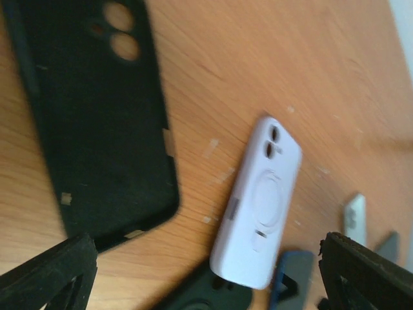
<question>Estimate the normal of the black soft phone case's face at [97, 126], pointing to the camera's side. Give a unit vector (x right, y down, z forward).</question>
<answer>x=0.64, y=0.07, z=-0.77</answer>
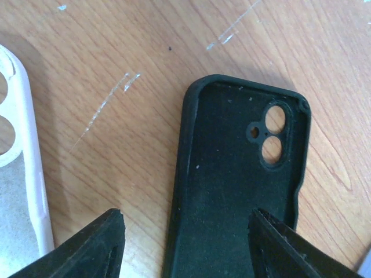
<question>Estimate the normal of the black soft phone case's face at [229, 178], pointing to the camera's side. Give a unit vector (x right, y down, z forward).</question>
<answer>x=0.37, y=0.09, z=-0.92</answer>
